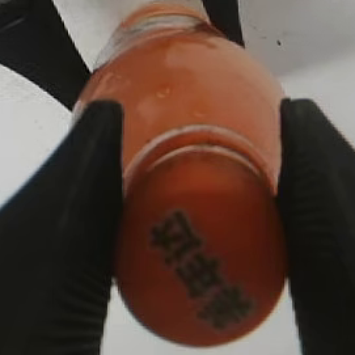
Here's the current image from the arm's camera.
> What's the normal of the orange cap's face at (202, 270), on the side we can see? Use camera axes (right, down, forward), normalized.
x=-0.02, y=0.17, z=-0.98
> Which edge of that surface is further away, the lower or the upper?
The lower edge
